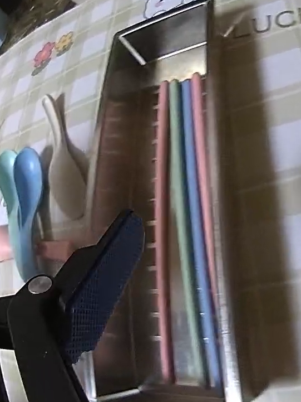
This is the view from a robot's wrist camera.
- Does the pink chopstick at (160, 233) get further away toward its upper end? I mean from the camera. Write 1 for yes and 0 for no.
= 1
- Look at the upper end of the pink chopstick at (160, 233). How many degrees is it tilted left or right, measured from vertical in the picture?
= Left by 1 degree.
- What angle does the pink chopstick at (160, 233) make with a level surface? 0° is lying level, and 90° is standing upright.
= 2 degrees.
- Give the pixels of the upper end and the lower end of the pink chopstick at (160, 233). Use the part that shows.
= (165, 81) and (170, 383)
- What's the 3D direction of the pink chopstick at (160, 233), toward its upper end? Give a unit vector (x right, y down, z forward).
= [0.03, -0.96, 0.30]
